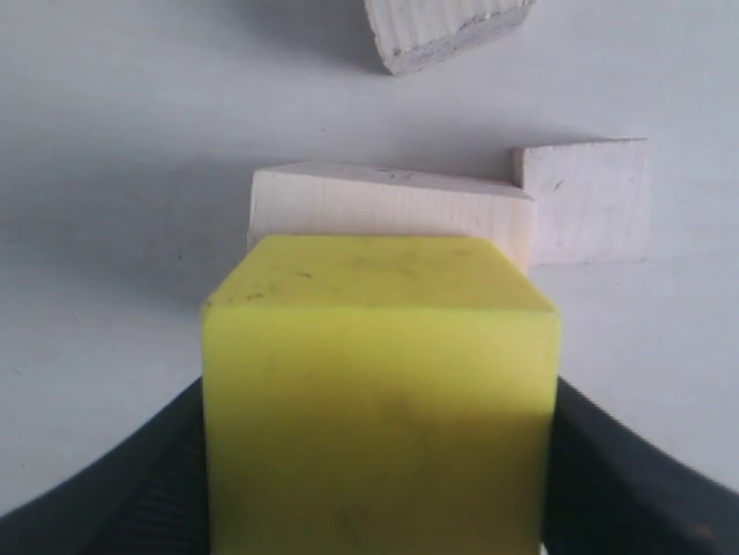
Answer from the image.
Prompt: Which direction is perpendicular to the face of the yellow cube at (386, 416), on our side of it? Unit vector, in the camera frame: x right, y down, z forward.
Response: [0.00, 0.22, -0.98]

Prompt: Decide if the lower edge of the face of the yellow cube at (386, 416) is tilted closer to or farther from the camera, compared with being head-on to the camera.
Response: farther

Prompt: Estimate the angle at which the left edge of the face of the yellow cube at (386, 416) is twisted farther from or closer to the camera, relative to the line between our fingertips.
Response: farther by 1 degree

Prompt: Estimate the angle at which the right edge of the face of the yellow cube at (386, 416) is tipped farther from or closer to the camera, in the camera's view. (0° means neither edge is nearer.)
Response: farther by 2 degrees

